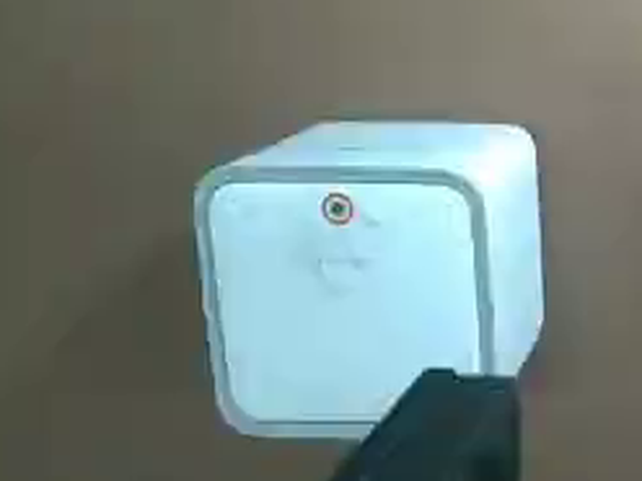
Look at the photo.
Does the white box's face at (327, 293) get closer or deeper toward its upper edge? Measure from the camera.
closer
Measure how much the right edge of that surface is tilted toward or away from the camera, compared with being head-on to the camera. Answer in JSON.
{"direction": "toward", "degrees": 27}
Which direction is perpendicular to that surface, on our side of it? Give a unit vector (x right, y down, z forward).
x=-0.43, y=0.33, z=-0.84
